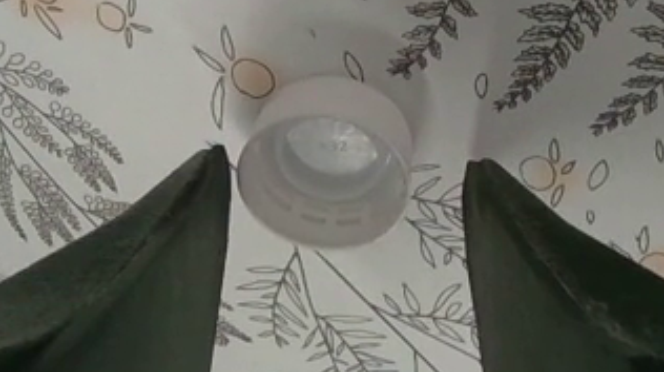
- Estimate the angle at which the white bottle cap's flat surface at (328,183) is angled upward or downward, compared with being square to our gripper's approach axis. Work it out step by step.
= Normal (right, down, forward): x=-0.11, y=0.27, z=-0.96
Fingers: x=0.02, y=-0.85, z=0.53
Result: 42 degrees up
